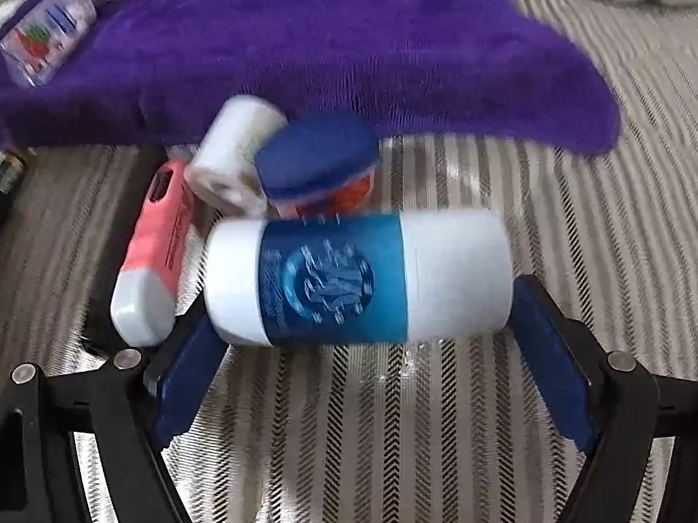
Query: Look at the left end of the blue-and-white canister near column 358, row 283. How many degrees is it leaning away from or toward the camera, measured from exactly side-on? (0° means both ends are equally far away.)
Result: away from the camera by 2°
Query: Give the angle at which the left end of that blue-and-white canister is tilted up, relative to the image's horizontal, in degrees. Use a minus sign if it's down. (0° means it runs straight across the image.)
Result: -2
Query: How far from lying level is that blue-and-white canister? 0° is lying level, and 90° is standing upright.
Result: 0°
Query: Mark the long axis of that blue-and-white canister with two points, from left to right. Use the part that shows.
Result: column 203, row 283 and column 513, row 271
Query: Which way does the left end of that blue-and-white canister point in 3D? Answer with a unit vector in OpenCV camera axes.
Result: [-1.00, 0.04, 0.06]
